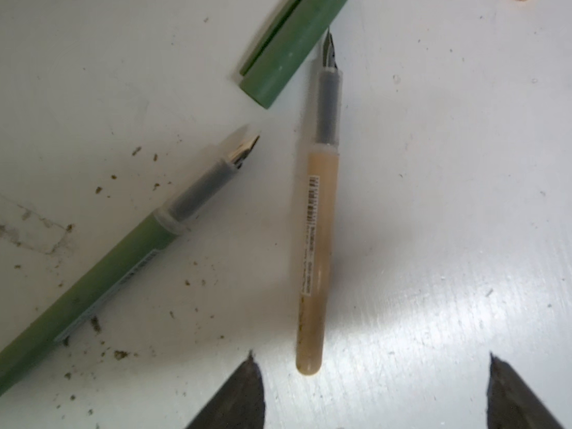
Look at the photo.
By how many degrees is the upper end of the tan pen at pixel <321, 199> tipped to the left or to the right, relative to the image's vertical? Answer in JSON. {"direction": "right", "degrees": 4}
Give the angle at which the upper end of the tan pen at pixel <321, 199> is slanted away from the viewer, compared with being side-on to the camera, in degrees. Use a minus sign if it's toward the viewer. -2
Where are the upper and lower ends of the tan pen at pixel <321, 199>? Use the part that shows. <334, 32> and <308, 374>
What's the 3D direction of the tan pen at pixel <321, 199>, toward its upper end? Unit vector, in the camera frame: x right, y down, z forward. x=0.07, y=-0.99, z=-0.08
